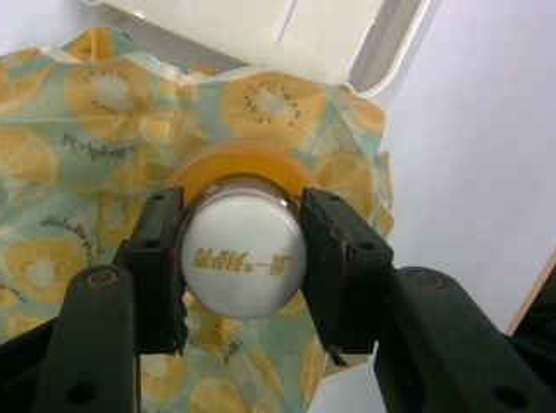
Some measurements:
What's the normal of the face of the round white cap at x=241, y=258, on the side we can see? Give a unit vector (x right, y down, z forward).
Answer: x=0.15, y=0.19, z=-0.97
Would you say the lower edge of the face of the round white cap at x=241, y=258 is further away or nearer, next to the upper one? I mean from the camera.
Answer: Further away
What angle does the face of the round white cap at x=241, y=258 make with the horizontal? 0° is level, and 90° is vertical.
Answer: 4°
